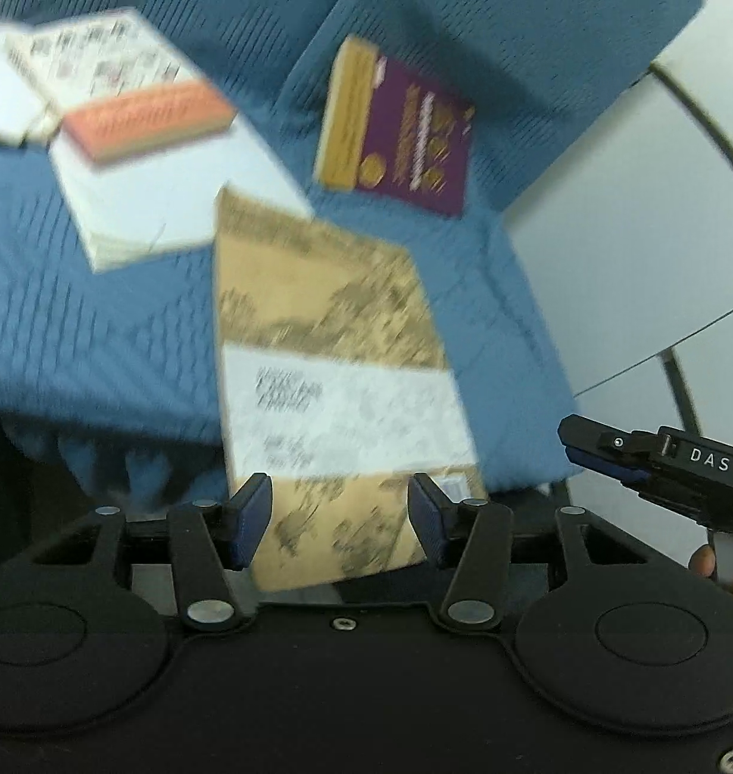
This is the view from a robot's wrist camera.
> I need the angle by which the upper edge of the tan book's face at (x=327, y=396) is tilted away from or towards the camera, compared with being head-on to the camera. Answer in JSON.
{"direction": "away", "degrees": 25}
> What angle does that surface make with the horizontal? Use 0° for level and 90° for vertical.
2 deg
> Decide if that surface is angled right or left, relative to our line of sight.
right
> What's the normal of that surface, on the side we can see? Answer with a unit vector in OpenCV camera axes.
x=0.58, y=-0.38, z=-0.72
